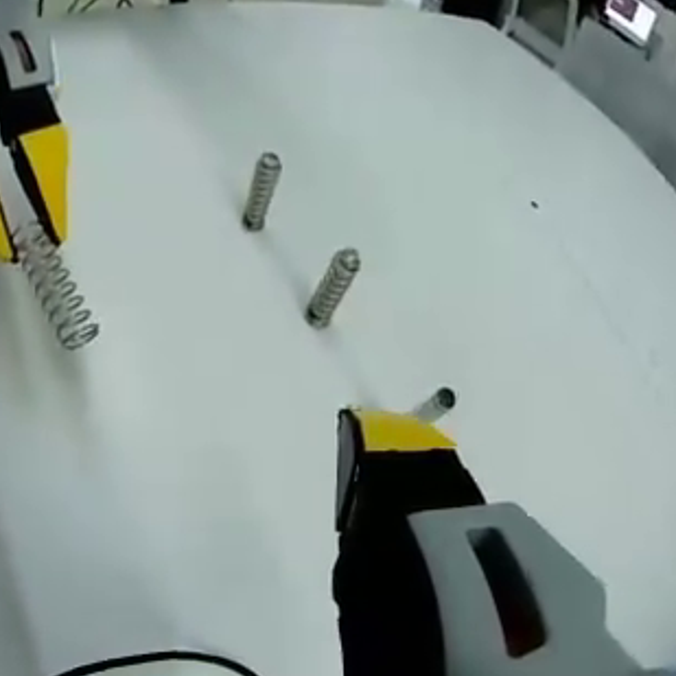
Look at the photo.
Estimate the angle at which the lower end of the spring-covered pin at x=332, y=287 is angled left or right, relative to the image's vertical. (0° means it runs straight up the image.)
29 degrees left
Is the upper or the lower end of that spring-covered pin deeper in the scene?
the lower end
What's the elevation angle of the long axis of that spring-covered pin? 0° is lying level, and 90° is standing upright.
89 degrees
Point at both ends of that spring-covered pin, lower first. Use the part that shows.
x=311, y=324 and x=353, y=249
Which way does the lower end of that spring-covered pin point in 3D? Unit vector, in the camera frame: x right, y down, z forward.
[-0.35, 0.51, 0.79]
